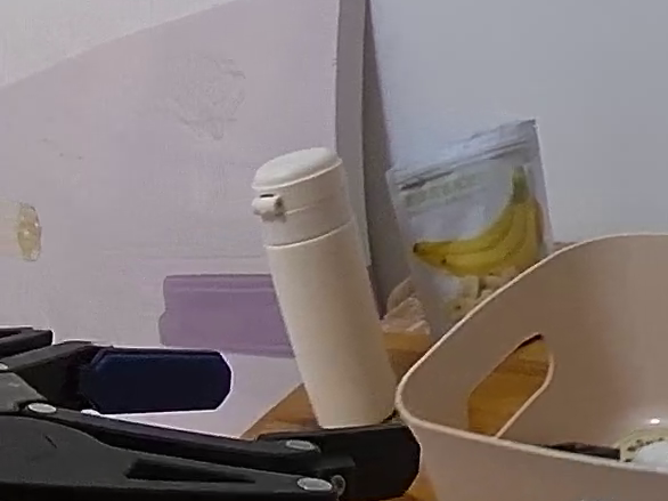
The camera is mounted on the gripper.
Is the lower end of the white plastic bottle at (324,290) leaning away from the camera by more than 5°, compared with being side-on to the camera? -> Yep.
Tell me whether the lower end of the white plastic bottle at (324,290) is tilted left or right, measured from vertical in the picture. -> Right.
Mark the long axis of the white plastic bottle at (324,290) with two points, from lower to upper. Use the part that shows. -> (361,428) and (297,151)
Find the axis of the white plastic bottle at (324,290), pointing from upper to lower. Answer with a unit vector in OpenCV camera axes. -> x=0.22, y=0.93, z=0.30
